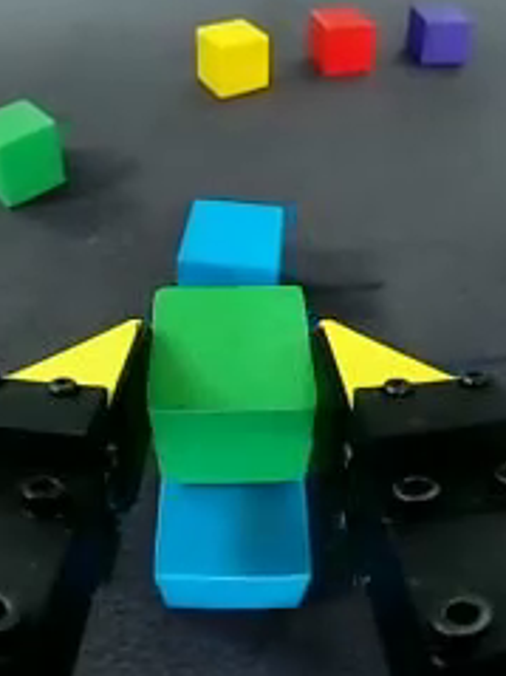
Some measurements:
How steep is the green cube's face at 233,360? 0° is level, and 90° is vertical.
0 degrees.
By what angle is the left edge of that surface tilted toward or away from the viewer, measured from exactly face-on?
Away by 1 degree.
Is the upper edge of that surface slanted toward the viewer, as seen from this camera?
No.
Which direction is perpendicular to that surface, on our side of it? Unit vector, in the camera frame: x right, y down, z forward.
(0.00, -0.64, -0.77)
